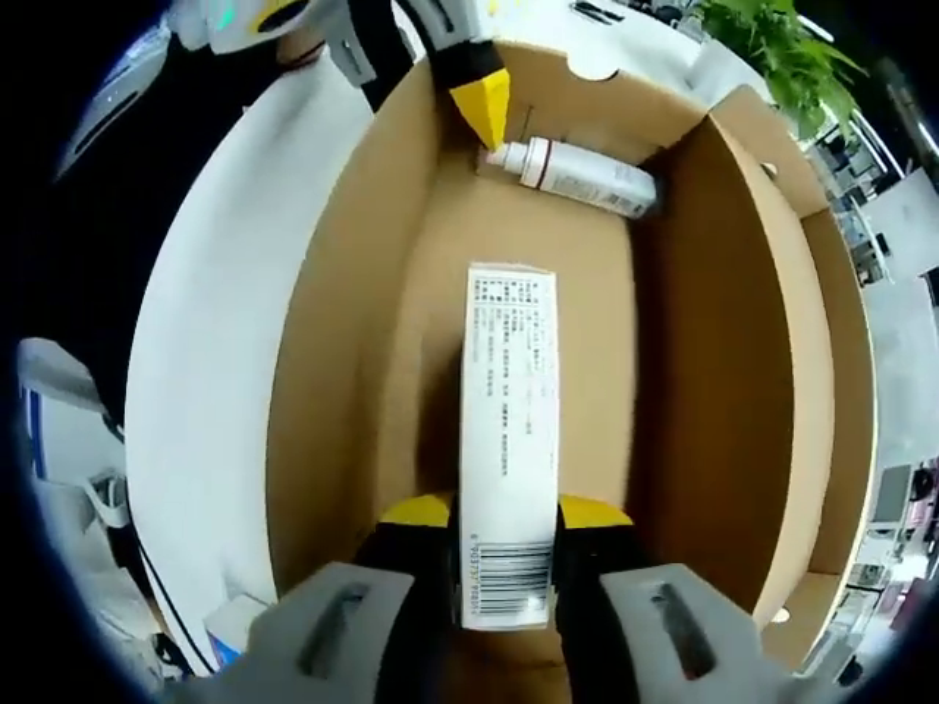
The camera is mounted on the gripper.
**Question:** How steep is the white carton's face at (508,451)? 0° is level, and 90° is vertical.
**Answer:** 1 deg

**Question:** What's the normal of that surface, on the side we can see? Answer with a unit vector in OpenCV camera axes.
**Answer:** [0.05, -0.23, -0.97]

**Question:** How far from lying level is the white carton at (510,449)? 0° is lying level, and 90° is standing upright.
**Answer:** 1 deg

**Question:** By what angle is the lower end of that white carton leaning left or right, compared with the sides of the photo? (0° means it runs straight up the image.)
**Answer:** 1 deg left

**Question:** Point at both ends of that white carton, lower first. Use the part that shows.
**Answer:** (505,631) and (509,263)

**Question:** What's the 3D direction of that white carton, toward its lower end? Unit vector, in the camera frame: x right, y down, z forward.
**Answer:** [-0.03, 0.97, -0.24]

